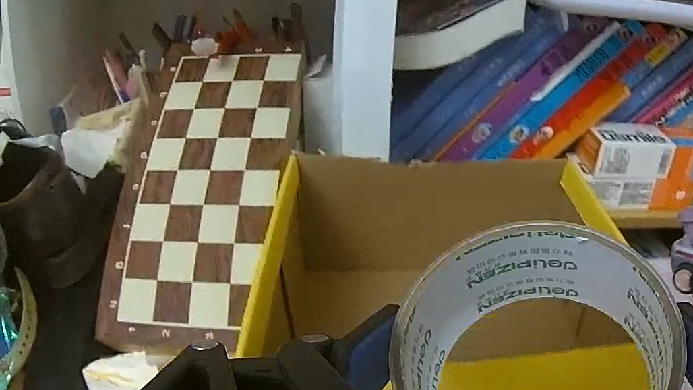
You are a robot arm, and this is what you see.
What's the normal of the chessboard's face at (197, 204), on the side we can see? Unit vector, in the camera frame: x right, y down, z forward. (-0.06, -0.49, -0.87)
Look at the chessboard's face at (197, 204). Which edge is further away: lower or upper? upper
